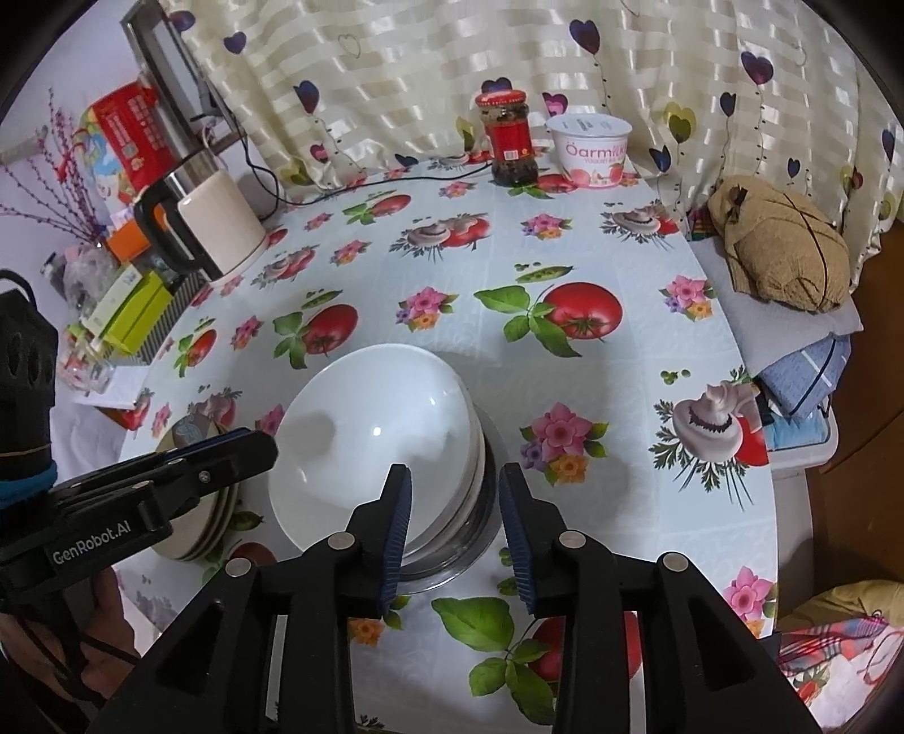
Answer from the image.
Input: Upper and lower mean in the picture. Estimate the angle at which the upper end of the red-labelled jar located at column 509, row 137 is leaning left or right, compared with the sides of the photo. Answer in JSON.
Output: {"direction": "left", "degrees": 11}
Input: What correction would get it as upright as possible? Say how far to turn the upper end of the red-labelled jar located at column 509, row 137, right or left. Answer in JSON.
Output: {"turn": "none", "degrees": 0}
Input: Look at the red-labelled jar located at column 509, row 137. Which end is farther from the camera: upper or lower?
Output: Lower
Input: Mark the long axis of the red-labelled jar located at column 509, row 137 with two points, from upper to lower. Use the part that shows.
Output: column 499, row 90 and column 517, row 185
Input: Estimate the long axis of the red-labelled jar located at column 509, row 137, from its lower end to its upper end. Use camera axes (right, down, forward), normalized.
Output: [-0.24, -0.56, -0.80]
